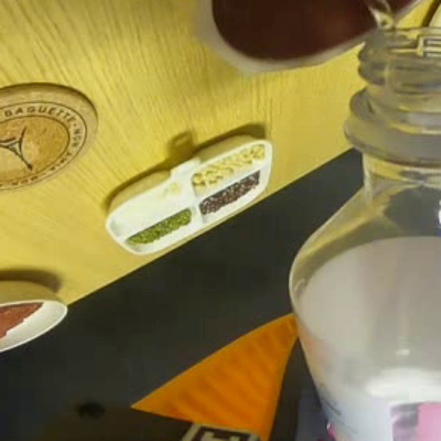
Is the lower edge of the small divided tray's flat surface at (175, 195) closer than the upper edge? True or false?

false

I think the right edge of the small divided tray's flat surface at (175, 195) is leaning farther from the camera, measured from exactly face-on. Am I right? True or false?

true

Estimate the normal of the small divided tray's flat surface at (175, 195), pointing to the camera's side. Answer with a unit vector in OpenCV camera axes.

x=0.54, y=0.73, z=-0.42

